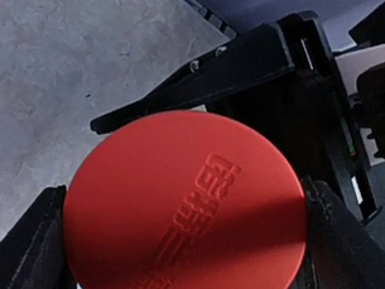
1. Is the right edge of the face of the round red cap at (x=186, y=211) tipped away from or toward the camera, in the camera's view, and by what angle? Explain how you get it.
Normal (right, down, forward): (0.05, 0.12, -0.99)
Result: Away from the camera by 2°
